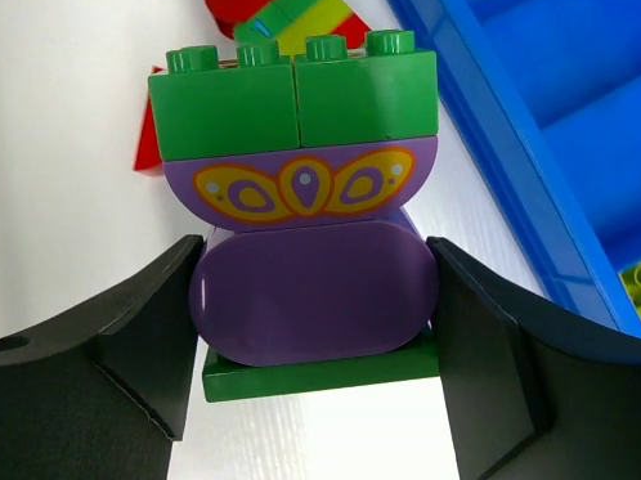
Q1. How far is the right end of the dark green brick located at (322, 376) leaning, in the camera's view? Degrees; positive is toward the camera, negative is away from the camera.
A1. 2

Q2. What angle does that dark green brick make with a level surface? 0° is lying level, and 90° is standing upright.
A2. 0 degrees

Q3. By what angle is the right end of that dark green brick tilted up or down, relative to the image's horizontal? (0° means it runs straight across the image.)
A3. 6 degrees up

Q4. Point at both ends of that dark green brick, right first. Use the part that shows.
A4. (438, 362) and (204, 388)

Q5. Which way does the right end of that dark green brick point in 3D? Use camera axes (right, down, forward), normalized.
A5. (0.99, -0.11, -0.01)

